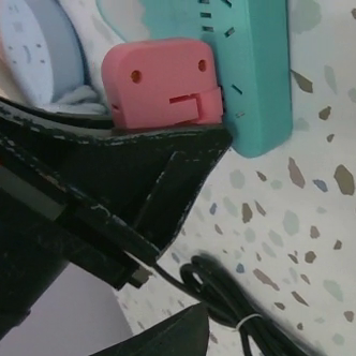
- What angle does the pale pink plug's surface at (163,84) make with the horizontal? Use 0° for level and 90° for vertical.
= 83°
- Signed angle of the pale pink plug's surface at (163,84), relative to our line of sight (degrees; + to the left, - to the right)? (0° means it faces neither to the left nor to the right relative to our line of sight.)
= -24
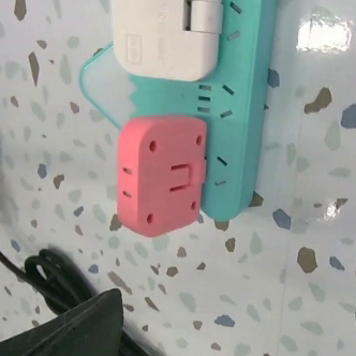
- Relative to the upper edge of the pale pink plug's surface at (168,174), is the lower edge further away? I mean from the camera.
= yes
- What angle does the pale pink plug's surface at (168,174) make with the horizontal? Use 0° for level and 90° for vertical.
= 82°
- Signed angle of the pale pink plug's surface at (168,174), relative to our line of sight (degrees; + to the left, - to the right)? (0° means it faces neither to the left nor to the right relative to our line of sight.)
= -46
